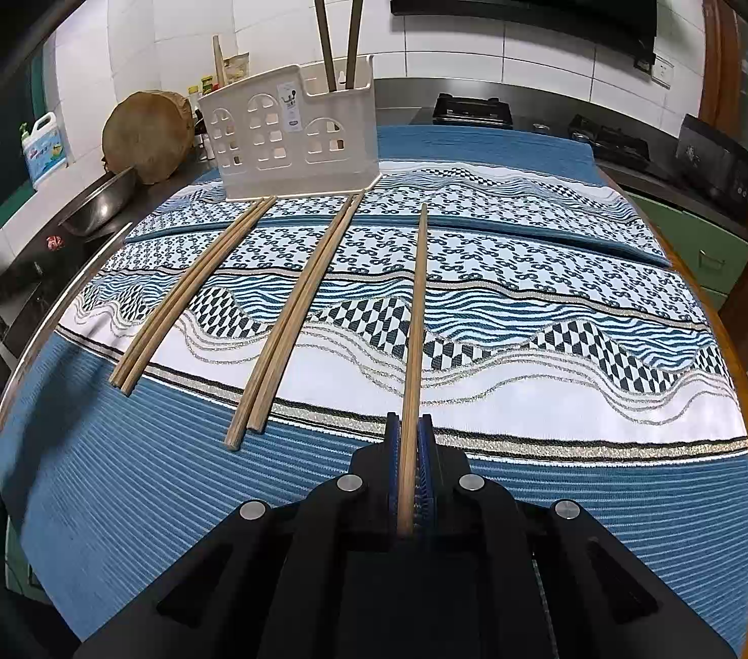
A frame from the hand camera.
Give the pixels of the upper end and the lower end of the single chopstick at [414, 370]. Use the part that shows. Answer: [424, 203] and [402, 536]
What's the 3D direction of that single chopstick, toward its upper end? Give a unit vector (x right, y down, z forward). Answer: [0.13, -0.75, 0.65]
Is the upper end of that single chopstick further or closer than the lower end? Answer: further
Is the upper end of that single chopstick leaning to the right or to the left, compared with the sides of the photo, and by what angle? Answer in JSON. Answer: {"direction": "right", "degrees": 4}
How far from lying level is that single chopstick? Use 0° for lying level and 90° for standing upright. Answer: 1°
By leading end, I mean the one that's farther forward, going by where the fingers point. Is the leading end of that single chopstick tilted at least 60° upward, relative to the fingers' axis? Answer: no
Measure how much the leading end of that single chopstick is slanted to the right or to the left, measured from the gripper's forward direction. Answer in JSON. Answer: {"direction": "right", "degrees": 5}
